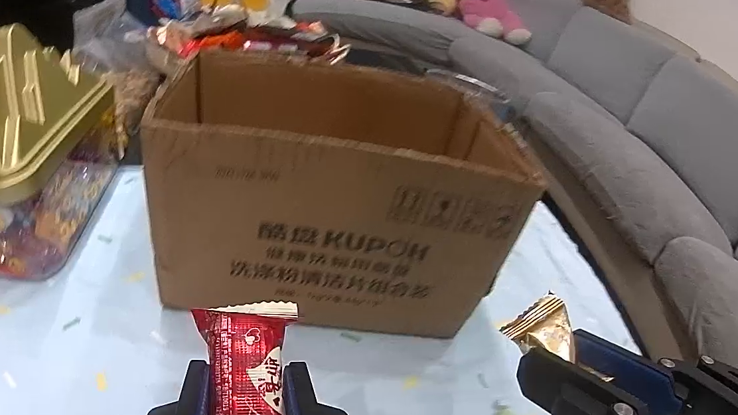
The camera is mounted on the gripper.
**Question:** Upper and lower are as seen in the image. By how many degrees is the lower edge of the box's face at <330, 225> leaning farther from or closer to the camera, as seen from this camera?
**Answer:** 40 deg farther

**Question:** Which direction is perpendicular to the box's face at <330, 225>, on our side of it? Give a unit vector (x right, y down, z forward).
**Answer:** x=0.10, y=0.60, z=-0.79

